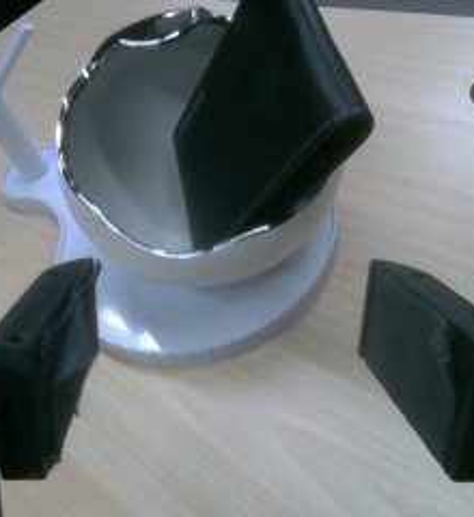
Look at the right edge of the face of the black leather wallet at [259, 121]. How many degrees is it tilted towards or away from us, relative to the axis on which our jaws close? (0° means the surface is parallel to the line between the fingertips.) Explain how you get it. Normal (right, down, forward): [-0.83, 0.01, -0.56]
Line between the fingertips: [0.99, 0.01, 0.11]
Result: Towards by 63°
